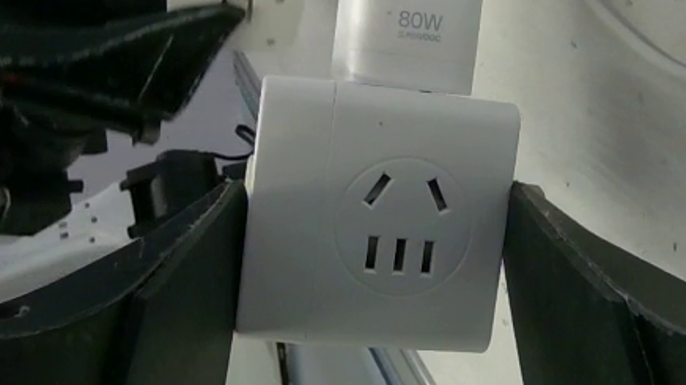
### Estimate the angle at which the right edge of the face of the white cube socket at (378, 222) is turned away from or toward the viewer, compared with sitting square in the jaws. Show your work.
Normal (right, down, forward): [0.03, 0.14, -0.99]
Line between the fingertips: [1.00, 0.00, -0.06]
Result: away by 5 degrees

